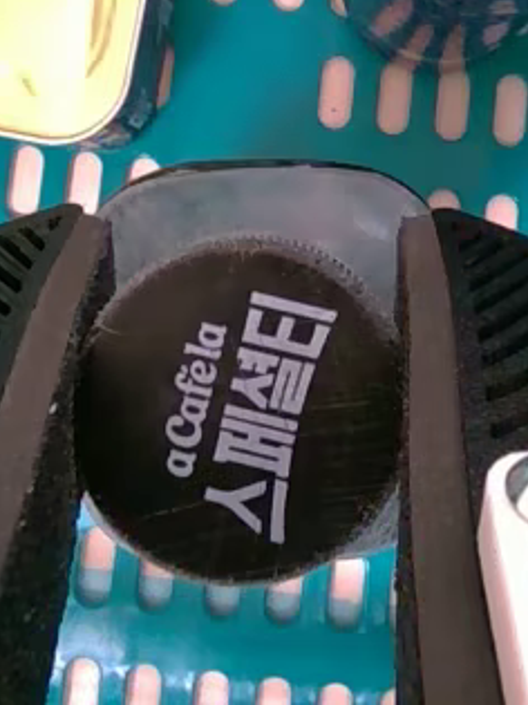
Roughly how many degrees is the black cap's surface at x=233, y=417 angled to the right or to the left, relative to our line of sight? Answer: 6° left
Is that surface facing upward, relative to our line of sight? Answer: no
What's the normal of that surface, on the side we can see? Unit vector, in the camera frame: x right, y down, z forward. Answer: x=-0.07, y=0.16, z=-0.98
